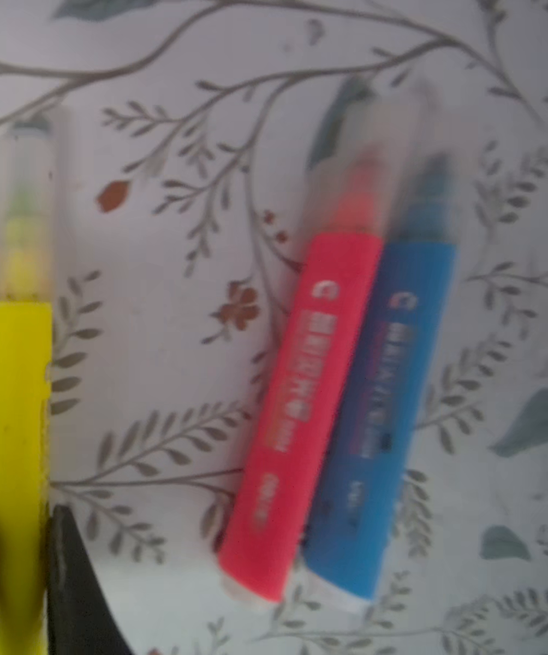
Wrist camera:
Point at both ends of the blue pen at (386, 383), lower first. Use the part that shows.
(328, 600) and (448, 151)
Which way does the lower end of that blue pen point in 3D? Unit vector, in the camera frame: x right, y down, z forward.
x=-0.23, y=0.96, z=-0.13
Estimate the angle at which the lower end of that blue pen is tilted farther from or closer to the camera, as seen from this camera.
closer by 5 deg
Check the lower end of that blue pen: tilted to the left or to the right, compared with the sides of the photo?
left
